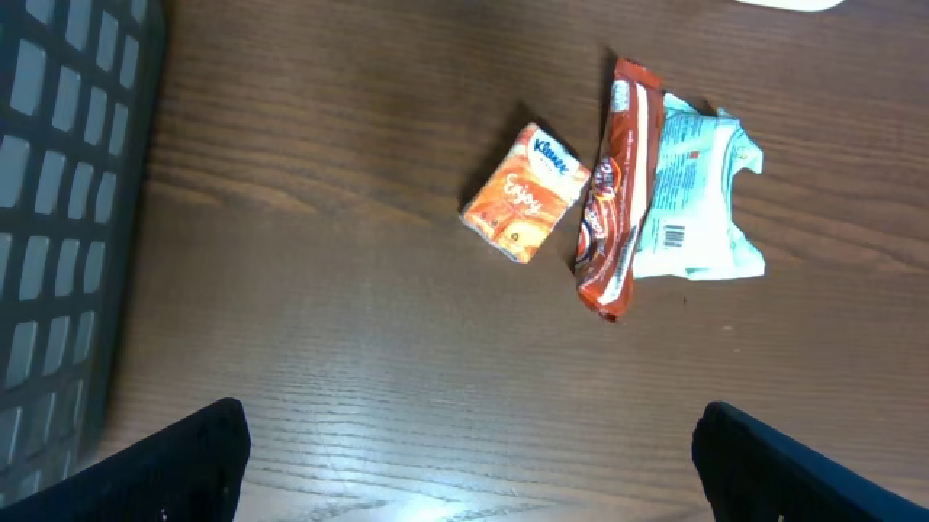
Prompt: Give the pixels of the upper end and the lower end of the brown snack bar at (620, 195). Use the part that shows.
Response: (646, 61) and (595, 318)

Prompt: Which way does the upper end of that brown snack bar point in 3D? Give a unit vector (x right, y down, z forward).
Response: (0.18, -0.98, -0.05)

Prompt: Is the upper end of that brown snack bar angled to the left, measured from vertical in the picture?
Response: No.

